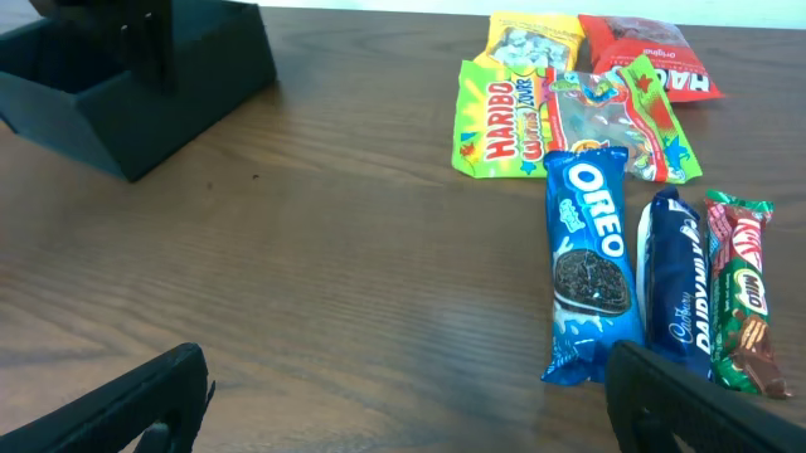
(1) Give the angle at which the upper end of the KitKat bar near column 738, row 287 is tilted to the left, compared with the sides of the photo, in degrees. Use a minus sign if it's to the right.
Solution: 2
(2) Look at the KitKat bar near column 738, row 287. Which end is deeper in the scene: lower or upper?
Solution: Upper.
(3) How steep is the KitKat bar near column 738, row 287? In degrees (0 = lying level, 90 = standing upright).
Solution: 3 degrees.
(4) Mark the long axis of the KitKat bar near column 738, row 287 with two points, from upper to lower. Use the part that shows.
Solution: column 735, row 188 and column 743, row 392
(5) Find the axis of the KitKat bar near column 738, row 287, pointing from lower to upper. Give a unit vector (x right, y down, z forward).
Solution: [0.42, -0.72, 0.54]
